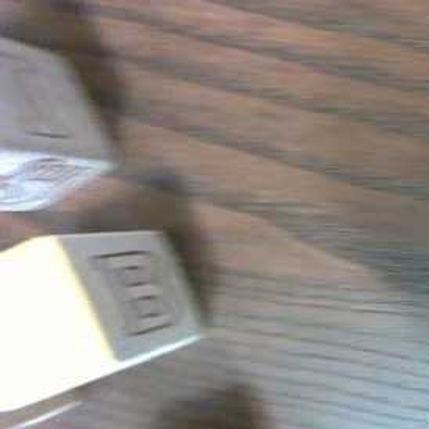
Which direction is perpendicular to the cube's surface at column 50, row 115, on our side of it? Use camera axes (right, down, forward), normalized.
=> x=0.74, y=-0.42, z=-0.52
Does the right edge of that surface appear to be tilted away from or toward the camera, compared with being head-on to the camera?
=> away from the camera
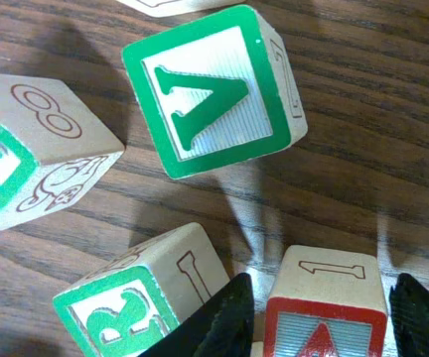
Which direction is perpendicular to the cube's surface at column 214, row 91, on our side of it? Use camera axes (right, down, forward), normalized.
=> x=-0.37, y=0.22, z=-0.90
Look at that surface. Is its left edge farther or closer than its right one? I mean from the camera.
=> farther
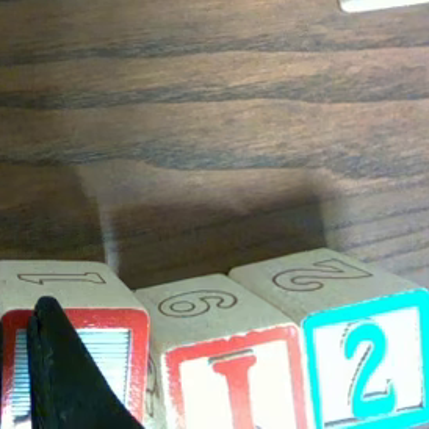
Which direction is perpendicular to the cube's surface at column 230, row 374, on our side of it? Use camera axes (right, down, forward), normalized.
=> x=0.46, y=0.18, z=-0.87
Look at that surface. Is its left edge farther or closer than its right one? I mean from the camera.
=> closer
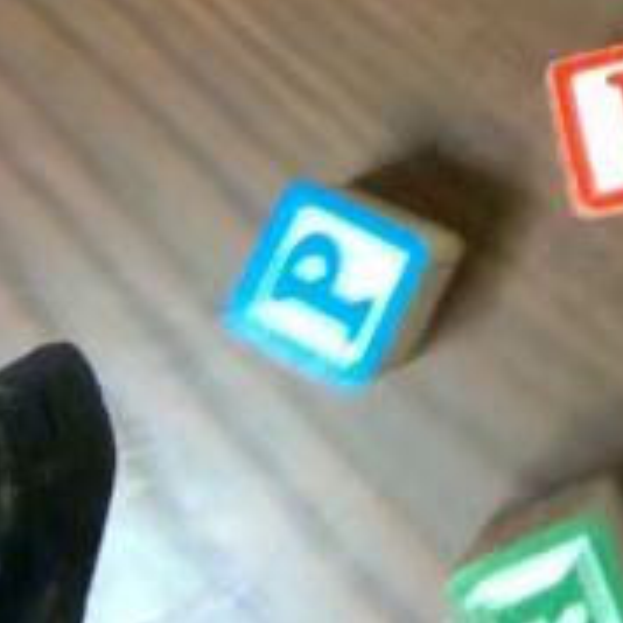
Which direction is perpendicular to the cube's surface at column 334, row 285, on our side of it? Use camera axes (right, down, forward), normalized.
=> x=-0.33, y=0.06, z=-0.94
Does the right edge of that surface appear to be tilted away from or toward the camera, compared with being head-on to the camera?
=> toward the camera
